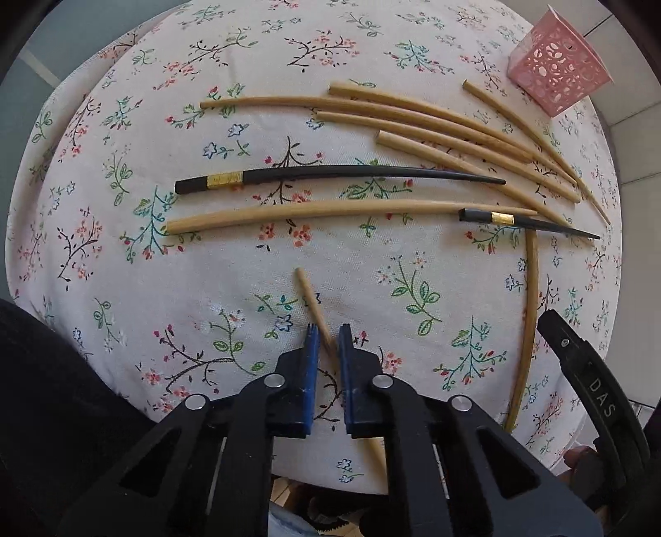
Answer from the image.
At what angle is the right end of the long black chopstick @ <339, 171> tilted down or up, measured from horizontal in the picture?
up by 1°
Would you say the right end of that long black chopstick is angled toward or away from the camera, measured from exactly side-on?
away
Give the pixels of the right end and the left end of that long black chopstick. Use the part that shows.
<505, 183> and <174, 188>
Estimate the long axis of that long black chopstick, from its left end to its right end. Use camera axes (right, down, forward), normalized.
(0.99, -0.07, 0.09)
